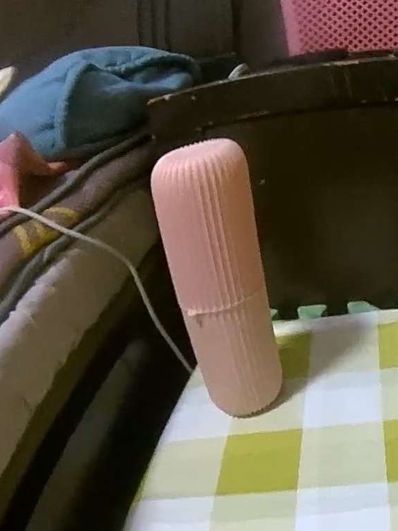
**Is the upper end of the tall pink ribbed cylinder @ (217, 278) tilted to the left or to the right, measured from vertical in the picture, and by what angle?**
13° to the left.

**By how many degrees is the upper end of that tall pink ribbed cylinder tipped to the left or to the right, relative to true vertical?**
3° to the right.

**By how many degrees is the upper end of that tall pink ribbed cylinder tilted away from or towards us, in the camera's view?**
26° towards us.

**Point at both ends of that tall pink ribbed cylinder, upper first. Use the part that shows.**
(192, 144) and (253, 413)

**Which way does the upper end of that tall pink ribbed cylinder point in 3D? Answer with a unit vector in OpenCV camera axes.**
x=-0.25, y=-0.89, z=-0.37

